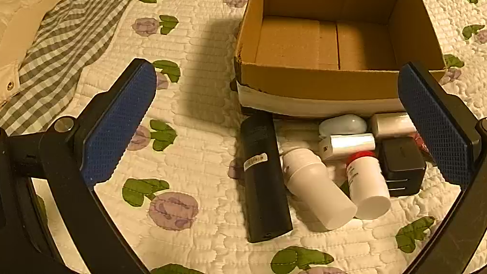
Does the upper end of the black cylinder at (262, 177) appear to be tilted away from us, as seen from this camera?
yes
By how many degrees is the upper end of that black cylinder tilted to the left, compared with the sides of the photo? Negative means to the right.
8
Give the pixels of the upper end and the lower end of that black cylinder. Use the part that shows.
(254, 111) and (272, 241)
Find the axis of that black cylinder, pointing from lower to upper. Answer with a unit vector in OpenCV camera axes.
(-0.05, -0.77, 0.63)
